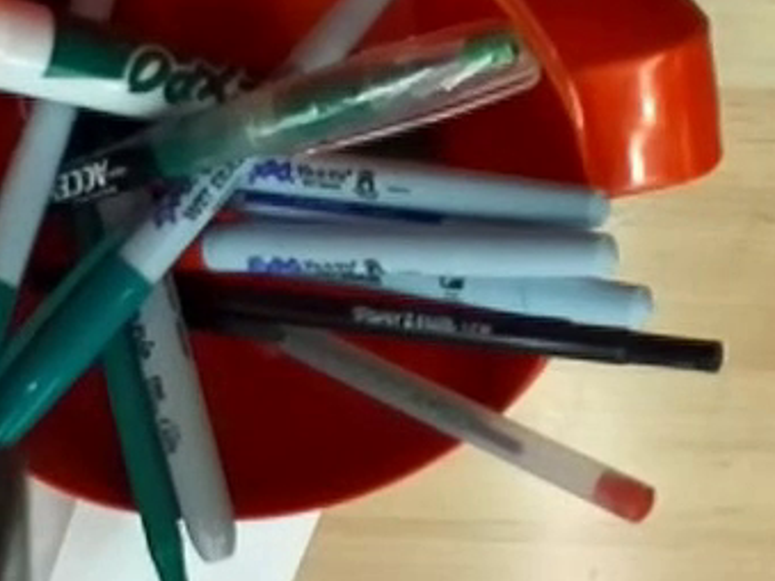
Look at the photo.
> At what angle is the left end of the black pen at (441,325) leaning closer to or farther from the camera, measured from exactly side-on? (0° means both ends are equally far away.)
22 degrees farther
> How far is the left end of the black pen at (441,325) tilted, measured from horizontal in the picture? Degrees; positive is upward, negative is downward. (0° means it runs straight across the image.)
6
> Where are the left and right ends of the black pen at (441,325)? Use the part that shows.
(173,295) and (724,356)
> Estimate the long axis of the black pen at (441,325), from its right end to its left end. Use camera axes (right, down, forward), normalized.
x=-0.91, y=-0.09, z=0.39
